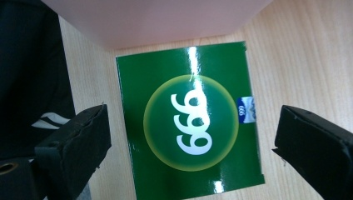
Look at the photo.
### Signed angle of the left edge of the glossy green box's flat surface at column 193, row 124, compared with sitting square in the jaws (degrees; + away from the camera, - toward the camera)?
-3

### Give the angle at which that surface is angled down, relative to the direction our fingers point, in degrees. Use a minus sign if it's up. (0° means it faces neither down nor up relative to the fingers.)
-19

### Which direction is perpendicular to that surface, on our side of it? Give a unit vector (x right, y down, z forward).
(0.06, -0.01, -1.00)

